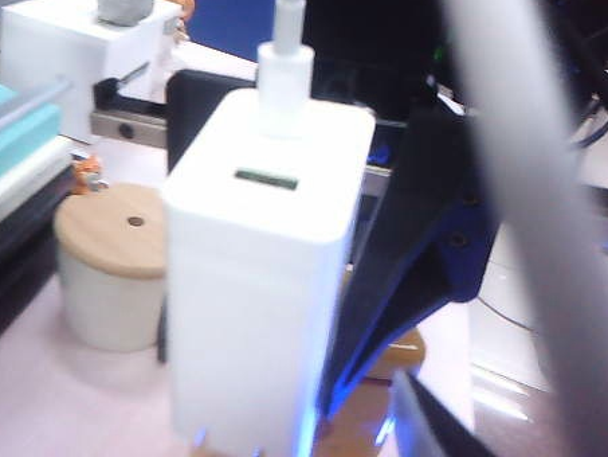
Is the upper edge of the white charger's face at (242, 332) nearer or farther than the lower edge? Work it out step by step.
Normal (right, down, forward): (-0.20, 0.64, -0.74)
Result: Nearer.
